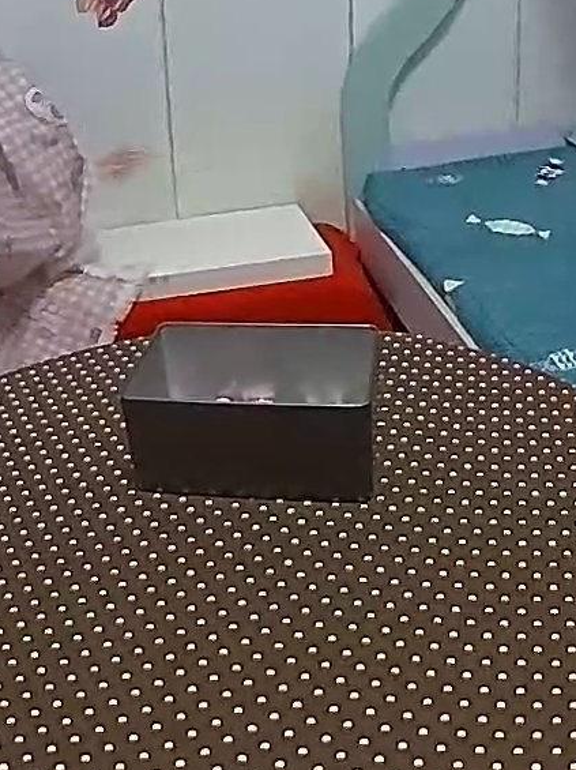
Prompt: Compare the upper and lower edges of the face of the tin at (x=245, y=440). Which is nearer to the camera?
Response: The upper edge.

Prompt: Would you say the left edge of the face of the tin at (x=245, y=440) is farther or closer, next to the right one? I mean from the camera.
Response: Farther.

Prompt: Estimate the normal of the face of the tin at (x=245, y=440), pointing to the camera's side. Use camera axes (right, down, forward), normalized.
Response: x=-0.14, y=0.53, z=-0.84

